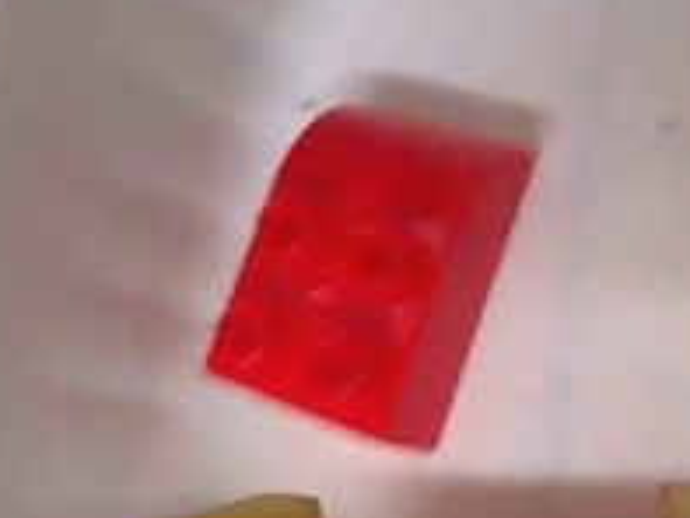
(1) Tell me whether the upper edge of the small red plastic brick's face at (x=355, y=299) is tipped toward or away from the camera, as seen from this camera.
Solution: Away
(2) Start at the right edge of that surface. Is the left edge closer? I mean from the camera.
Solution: No
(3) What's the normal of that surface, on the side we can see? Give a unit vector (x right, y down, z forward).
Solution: [-0.32, -0.23, -0.92]
